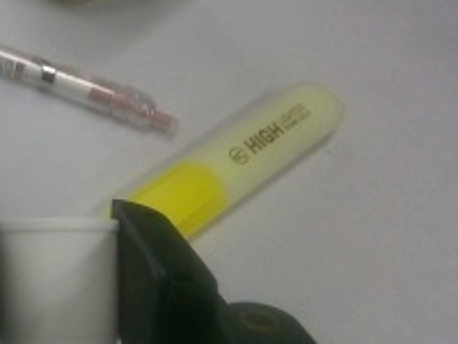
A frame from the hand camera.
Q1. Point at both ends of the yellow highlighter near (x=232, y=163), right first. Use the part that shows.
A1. (x=332, y=92) and (x=146, y=225)

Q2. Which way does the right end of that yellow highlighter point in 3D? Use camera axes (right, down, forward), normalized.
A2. [0.58, -0.45, 0.67]

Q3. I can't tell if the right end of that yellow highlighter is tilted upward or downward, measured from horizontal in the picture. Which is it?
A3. Upward

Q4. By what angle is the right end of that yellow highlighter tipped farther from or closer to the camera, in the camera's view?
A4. Farther from the camera by 45 degrees

